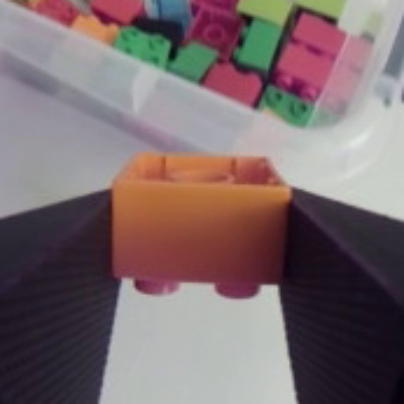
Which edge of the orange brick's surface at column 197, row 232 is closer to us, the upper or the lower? The upper edge.
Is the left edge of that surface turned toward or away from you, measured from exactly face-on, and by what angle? Away from me by 3 deg.
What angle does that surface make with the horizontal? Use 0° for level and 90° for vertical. 29 deg.
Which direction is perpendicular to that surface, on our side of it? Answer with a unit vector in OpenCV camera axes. [-0.03, 0.27, -0.96]
